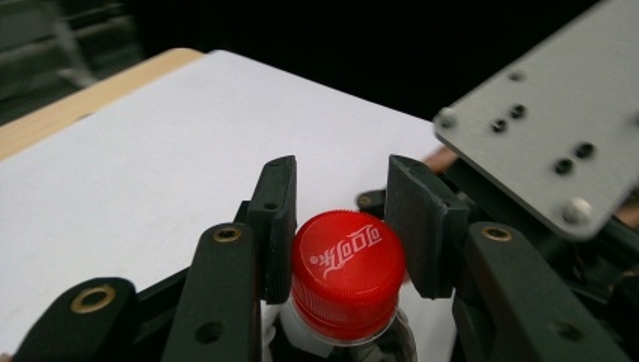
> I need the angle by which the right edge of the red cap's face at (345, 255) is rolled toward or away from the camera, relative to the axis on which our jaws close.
2° away from the camera
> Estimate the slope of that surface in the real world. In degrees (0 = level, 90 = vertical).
7°
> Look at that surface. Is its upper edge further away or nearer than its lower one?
further away
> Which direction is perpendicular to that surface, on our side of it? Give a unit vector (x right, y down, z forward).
x=0.04, y=-0.77, z=-0.64
